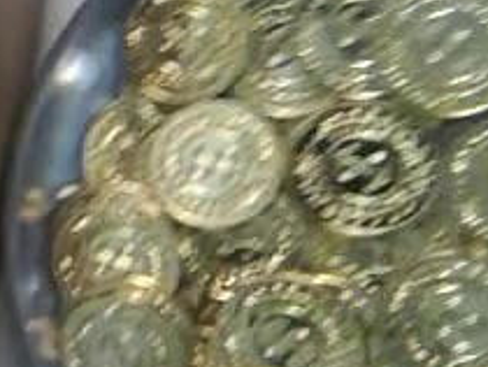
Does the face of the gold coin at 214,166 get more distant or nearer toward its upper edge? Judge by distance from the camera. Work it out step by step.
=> Normal (right, down, forward): (-0.18, -0.16, -0.97)
Result: more distant
